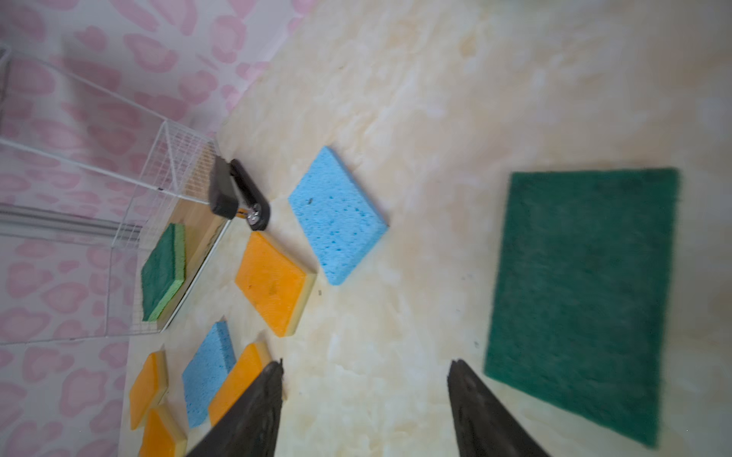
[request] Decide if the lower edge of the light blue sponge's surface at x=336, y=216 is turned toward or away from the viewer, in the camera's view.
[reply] Toward the viewer.
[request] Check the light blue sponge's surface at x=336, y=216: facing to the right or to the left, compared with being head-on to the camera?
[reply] To the left.
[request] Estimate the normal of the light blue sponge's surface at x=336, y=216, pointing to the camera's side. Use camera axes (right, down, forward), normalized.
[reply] [-0.59, -0.18, -0.78]
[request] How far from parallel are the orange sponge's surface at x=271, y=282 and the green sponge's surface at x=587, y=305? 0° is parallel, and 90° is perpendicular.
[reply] 1°.
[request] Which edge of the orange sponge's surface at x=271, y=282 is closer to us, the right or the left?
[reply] The right edge.
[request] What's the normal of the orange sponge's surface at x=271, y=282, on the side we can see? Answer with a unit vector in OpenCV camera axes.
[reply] [-0.58, -0.18, -0.80]
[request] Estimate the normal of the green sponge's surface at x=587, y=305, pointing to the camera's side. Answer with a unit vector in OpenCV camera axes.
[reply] [-0.59, -0.17, -0.79]
